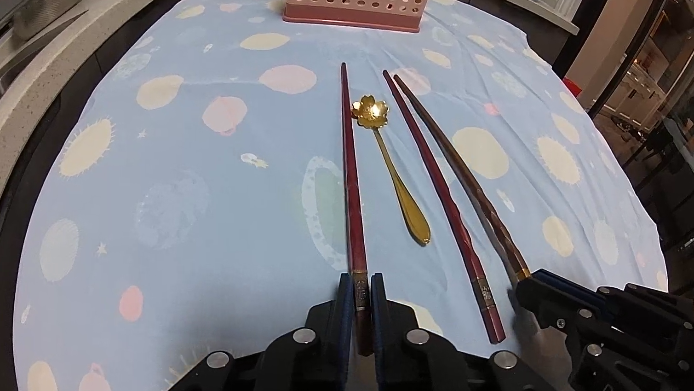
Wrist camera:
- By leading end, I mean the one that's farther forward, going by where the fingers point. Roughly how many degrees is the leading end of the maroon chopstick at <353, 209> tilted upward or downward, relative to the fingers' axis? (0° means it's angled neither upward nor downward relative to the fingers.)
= up by 41 deg
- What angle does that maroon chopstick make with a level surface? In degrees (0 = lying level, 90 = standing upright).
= 3 deg
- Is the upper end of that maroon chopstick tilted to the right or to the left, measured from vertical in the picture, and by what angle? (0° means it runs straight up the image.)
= left by 4 deg
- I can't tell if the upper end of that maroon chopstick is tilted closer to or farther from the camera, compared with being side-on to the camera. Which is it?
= farther
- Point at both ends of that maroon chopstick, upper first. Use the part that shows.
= <342, 62> and <365, 355>
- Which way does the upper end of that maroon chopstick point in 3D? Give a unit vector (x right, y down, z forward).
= [-0.05, -0.81, 0.59]
